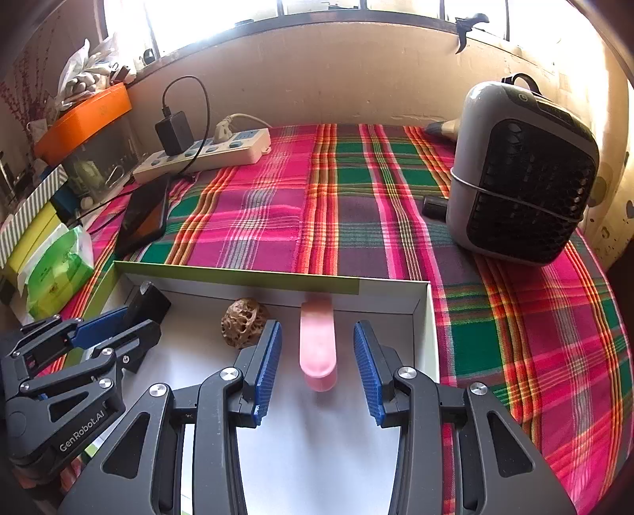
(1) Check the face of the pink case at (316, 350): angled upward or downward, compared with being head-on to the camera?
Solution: upward
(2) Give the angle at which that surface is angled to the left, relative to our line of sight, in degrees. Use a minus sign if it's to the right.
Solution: 9
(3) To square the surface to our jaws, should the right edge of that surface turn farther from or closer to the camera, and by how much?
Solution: turn it farther from the camera by 9°
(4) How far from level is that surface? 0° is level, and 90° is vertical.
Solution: 3°
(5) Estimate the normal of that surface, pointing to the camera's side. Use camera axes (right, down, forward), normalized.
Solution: [-0.14, -0.68, -0.72]
